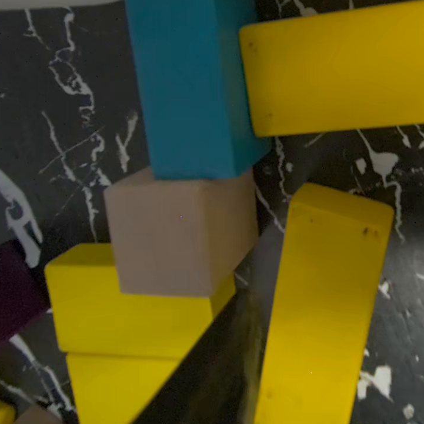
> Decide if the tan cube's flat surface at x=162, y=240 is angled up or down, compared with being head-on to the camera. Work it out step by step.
Normal (right, down, forward): [-0.47, 0.39, -0.79]
Result: Down
